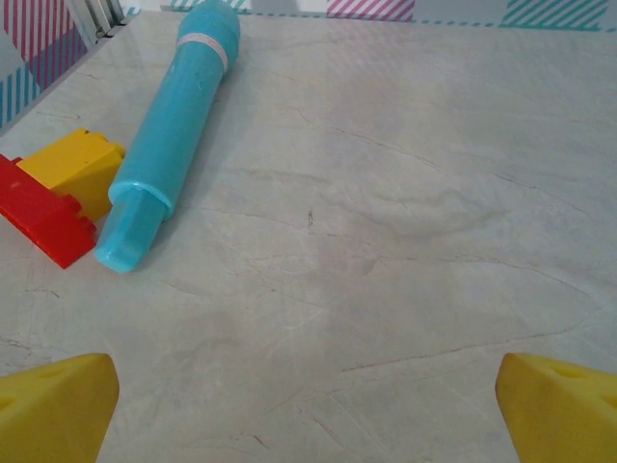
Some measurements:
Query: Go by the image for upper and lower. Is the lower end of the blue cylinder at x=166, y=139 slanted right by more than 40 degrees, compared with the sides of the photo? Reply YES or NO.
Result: NO
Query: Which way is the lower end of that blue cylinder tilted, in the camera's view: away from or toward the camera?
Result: Toward.
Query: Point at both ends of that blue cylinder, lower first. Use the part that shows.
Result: x=113, y=270 and x=224, y=2
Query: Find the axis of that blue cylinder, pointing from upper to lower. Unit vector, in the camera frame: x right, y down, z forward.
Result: [-0.06, 0.81, -0.58]
